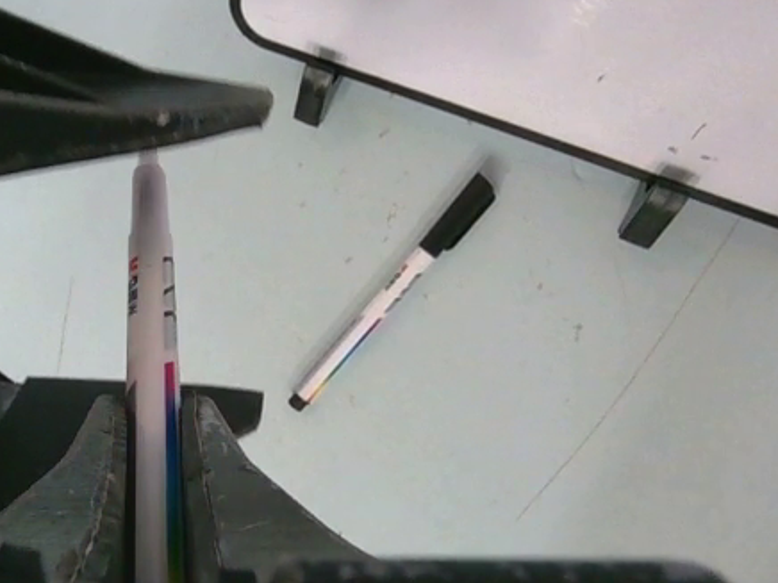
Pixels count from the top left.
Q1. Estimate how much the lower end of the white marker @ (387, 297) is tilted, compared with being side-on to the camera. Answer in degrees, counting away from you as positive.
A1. 8

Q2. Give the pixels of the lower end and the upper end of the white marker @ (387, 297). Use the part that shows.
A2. (291, 405) and (490, 181)

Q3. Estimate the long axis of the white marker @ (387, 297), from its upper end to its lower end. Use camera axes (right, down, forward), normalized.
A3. x=-0.64, y=0.76, z=0.13

